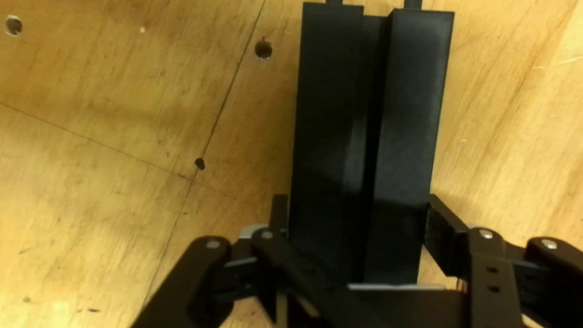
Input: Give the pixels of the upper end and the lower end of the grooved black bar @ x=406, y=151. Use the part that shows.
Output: x=424, y=8 and x=389, y=286
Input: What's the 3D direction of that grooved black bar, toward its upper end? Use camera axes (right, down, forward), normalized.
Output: x=0.07, y=-0.98, z=-0.17
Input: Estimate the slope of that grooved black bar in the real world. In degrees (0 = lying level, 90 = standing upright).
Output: 6°.
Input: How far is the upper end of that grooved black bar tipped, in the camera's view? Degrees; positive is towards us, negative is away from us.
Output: 7
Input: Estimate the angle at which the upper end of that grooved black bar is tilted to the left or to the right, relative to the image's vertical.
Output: 7° right.
